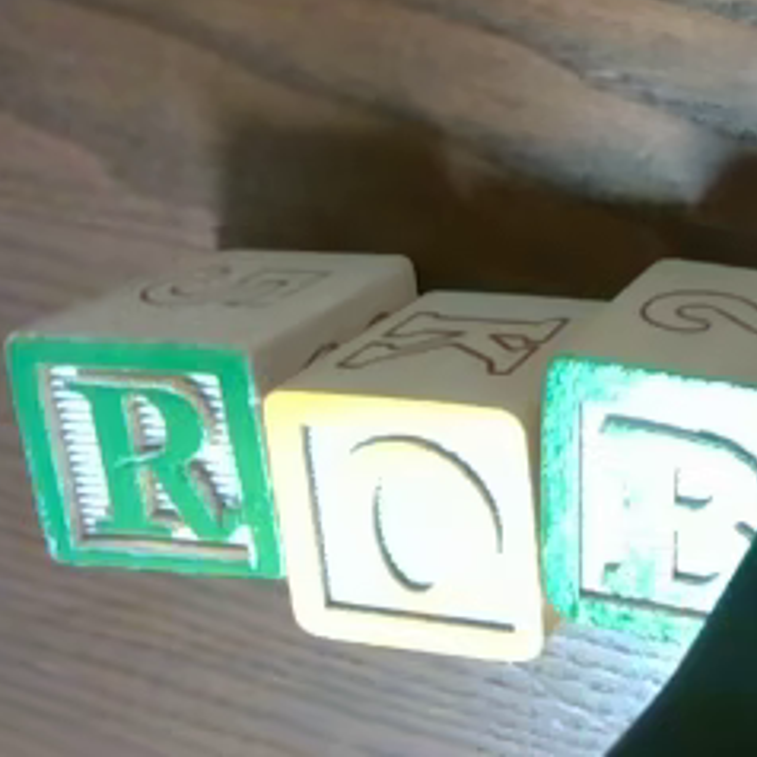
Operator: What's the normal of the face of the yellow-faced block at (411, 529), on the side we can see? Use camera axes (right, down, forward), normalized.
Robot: [-0.53, 0.37, -0.76]
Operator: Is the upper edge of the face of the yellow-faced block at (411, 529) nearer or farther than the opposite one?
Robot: Nearer
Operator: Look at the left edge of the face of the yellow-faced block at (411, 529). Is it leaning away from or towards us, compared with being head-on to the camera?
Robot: Away
